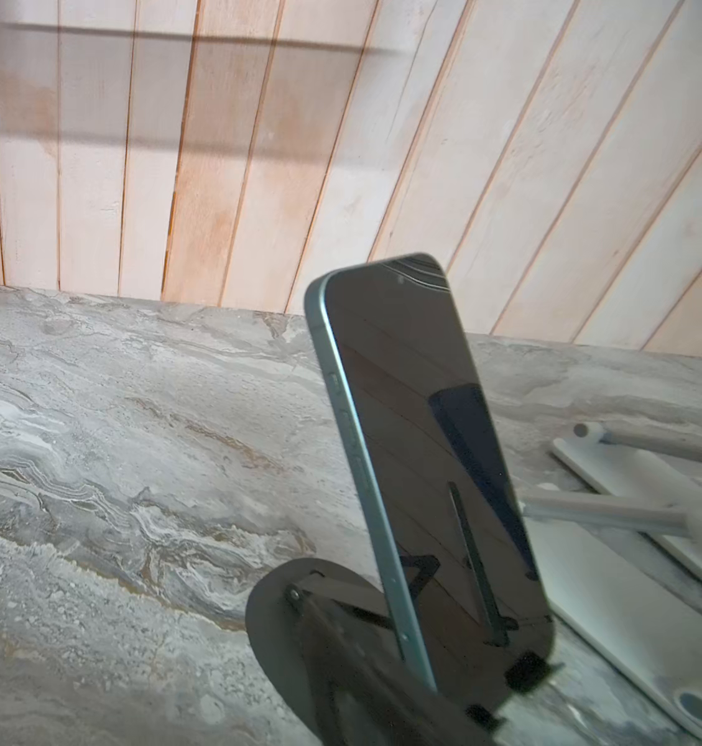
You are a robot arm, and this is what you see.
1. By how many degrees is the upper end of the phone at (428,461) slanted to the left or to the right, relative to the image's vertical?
16° left
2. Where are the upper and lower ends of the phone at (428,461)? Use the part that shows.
(370,258) and (502,725)
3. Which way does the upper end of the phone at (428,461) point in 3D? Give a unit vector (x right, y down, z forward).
(-0.25, -0.97, -0.06)
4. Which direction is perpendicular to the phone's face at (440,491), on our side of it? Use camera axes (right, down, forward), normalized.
(0.78, -0.16, -0.60)
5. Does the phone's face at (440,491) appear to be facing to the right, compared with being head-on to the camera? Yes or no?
yes
